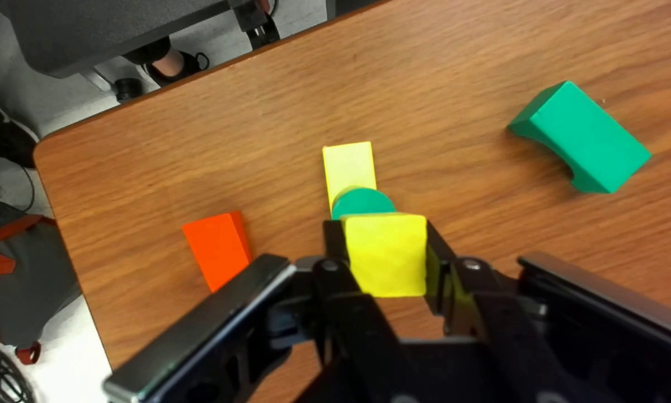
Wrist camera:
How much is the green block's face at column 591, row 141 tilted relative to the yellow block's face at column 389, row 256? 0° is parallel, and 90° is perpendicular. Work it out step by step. Normal (right, down, forward): x=-0.04, y=0.05, z=-1.00
Other normal: x=0.08, y=0.06, z=-0.99
Result: 7°
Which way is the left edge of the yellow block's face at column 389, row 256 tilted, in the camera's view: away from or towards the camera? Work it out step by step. Normal (right, down, forward): x=0.08, y=0.06, z=-0.99
Result: towards the camera
